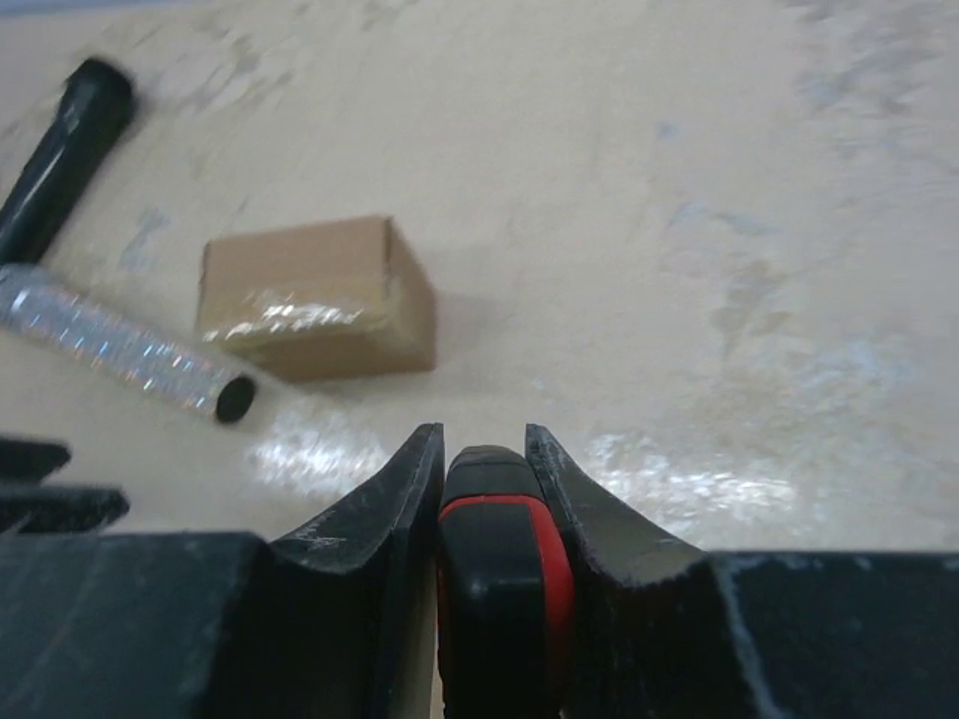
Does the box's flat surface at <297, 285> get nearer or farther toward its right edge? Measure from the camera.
Nearer

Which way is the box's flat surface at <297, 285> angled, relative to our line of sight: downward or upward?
Upward

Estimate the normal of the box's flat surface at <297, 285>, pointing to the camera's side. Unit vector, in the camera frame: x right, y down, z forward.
x=-0.18, y=-0.32, z=-0.93

